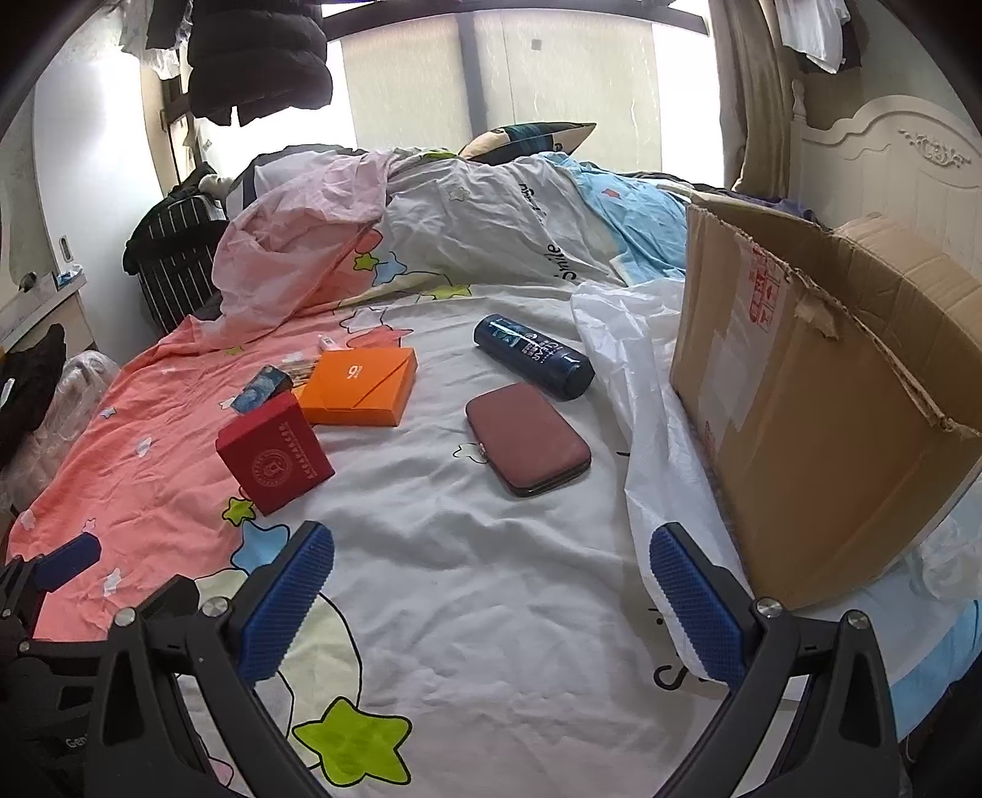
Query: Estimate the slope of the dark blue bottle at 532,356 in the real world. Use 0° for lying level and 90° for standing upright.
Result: 1 deg.
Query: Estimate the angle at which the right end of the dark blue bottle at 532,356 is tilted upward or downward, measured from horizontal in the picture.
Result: 31 deg down.
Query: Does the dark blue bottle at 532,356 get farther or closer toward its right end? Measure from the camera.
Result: Closer.
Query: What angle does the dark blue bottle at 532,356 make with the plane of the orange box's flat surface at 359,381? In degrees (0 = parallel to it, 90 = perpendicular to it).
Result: 9 deg.
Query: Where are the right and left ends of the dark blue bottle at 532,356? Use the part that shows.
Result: 587,390 and 477,323
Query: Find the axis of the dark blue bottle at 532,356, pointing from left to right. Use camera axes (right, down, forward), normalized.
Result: x=0.57, y=0.46, z=-0.68
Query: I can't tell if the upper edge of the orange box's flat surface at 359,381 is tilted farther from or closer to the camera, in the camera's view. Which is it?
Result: Farther.
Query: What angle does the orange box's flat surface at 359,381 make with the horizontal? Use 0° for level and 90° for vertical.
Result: 8 deg.
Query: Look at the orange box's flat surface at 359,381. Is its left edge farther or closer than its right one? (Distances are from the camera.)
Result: Farther.
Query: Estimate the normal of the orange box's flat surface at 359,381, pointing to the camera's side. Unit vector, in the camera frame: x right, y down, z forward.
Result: x=-0.08, y=-0.66, z=-0.75
